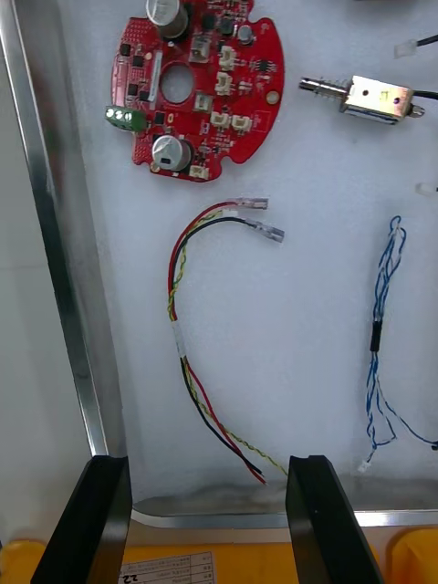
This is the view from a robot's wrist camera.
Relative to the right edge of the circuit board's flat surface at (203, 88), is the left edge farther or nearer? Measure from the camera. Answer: farther
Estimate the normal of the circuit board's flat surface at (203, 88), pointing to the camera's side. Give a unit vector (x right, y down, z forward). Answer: (-0.24, 0.24, -0.94)
